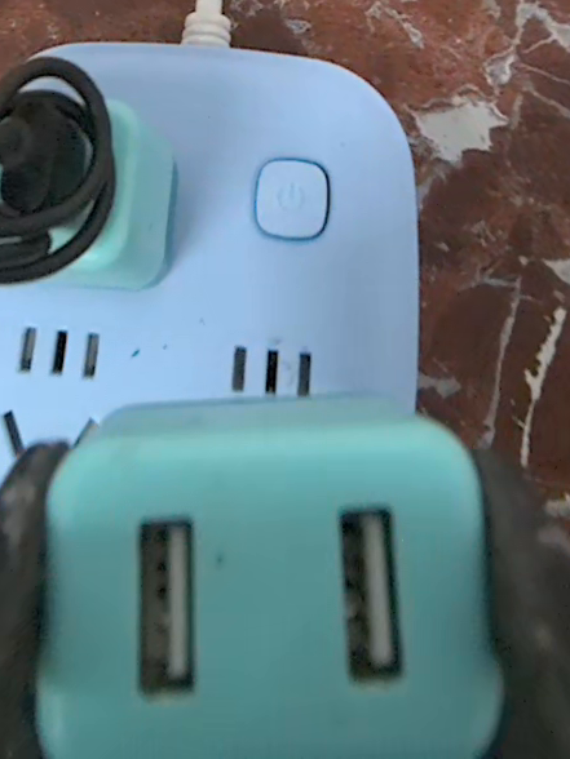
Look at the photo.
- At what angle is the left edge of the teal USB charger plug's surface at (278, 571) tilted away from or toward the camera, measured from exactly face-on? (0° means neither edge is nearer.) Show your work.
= Normal (right, down, forward): [0.07, 0.02, -1.00]
Result: 3 degrees toward
